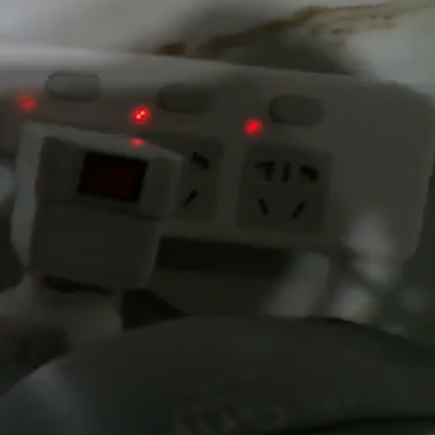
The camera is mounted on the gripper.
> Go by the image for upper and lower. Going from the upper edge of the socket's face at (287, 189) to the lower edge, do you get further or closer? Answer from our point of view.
Further
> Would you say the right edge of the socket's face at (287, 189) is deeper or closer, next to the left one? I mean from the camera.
Deeper
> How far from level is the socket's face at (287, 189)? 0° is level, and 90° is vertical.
1 degree
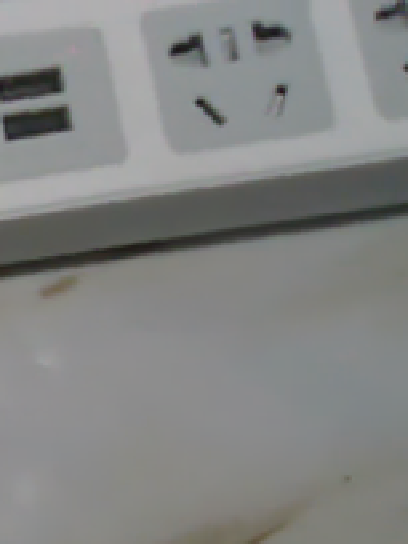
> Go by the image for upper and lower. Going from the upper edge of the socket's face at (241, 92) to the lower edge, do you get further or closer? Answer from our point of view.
Closer
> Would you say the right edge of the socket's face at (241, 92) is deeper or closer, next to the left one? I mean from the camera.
Deeper
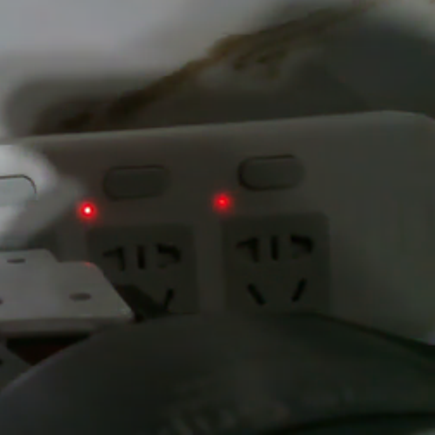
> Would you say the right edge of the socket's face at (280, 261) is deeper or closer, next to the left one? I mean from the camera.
Deeper
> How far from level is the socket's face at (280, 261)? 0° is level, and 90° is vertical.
1 degree
